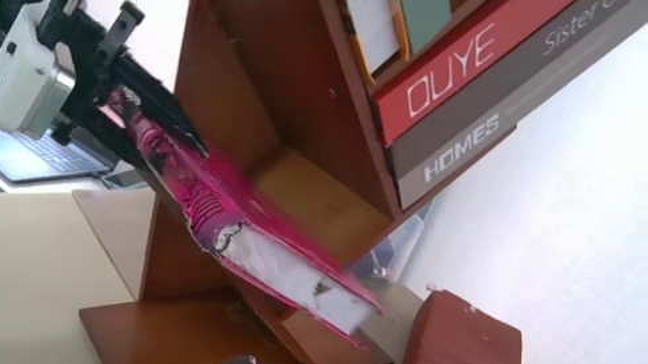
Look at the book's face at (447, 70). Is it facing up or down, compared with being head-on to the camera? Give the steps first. Normal (right, down, forward): [0.60, 0.46, -0.66]
Result: Down.
